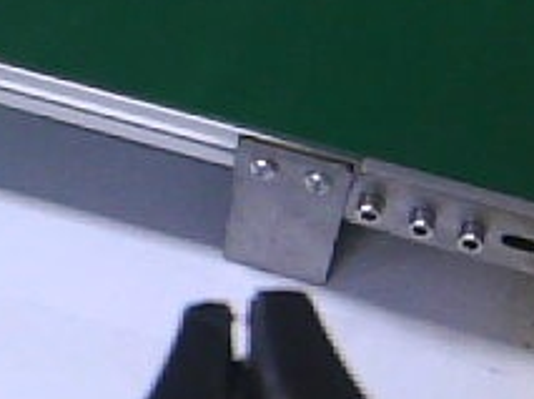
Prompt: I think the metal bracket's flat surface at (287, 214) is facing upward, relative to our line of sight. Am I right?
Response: no

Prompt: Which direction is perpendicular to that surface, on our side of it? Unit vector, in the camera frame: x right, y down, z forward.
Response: (-0.26, 0.82, -0.51)

